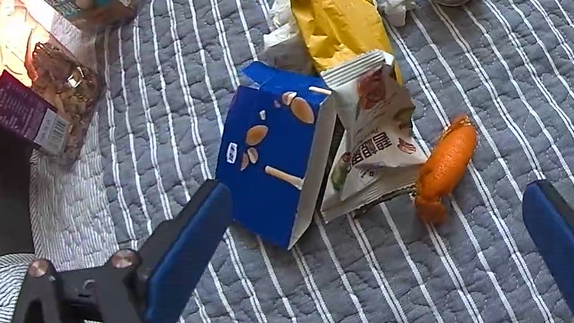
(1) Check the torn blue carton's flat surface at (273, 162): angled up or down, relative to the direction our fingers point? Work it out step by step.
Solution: Normal (right, down, forward): (-0.54, 0.09, -0.84)
Fingers: (0.22, -0.46, 0.86)
Result: up
